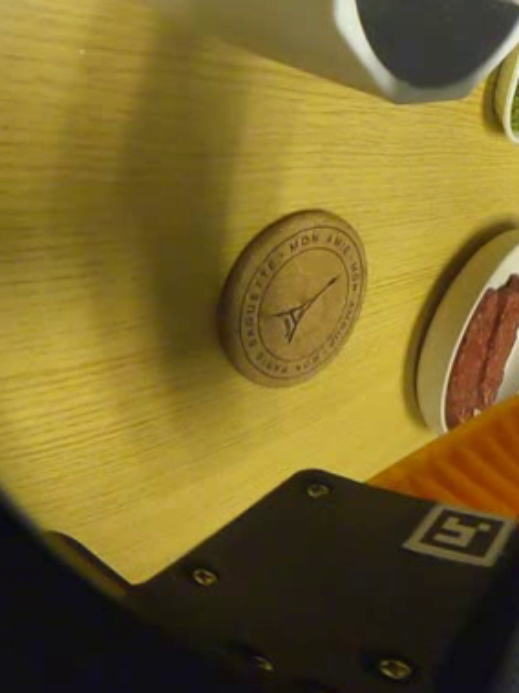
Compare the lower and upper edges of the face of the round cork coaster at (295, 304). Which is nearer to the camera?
the upper edge
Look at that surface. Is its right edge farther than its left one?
yes
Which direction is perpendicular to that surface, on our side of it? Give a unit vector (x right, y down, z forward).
(0.70, 0.37, -0.61)
